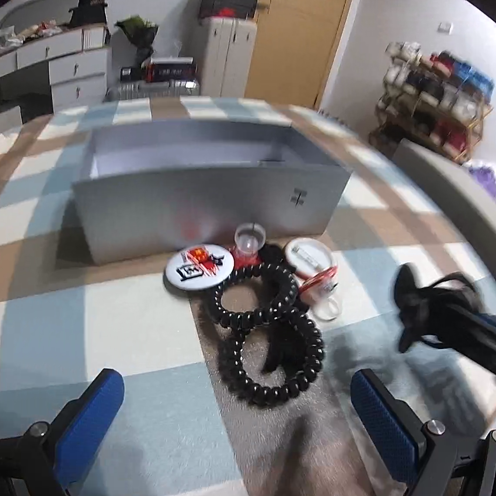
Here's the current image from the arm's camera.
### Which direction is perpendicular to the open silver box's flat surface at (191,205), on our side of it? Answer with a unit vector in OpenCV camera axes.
x=0.35, y=0.69, z=-0.63

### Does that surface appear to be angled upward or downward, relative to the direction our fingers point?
Down

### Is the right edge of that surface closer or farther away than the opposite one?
Farther away

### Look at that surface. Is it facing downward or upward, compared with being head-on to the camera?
Down

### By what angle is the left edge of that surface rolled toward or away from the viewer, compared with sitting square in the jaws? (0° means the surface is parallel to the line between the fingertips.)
19° toward

